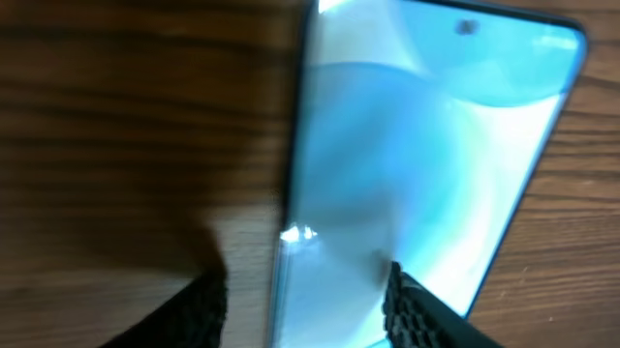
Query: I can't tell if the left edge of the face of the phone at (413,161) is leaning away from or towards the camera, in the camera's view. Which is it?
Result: Towards
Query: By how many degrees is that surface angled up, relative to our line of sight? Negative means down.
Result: -26
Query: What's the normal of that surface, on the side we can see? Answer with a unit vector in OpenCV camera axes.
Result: [0.18, 0.43, -0.89]
